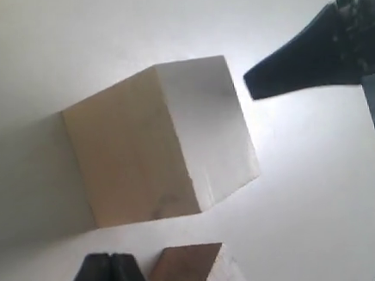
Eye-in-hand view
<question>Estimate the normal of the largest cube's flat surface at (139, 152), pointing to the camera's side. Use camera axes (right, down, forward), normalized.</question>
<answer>x=-0.59, y=0.17, z=-0.79</answer>
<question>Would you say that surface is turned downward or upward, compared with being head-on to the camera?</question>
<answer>Down</answer>
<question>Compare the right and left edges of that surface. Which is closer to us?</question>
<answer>Right</answer>
